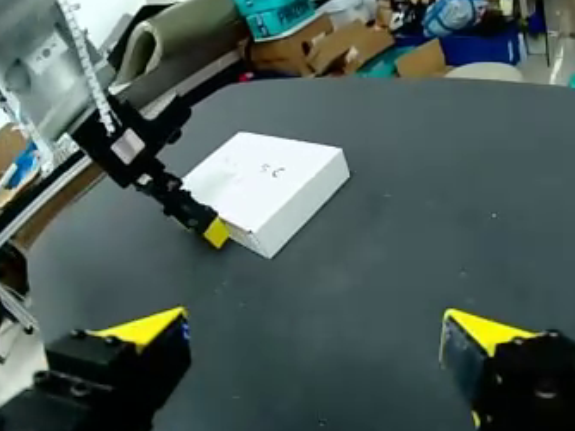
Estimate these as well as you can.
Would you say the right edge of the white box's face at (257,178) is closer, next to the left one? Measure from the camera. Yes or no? yes
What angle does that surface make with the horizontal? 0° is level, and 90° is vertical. 1 degree
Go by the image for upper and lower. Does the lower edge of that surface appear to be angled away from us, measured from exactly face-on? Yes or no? no
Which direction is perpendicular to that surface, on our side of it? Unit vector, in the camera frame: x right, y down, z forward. x=-0.37, y=-0.72, z=-0.58
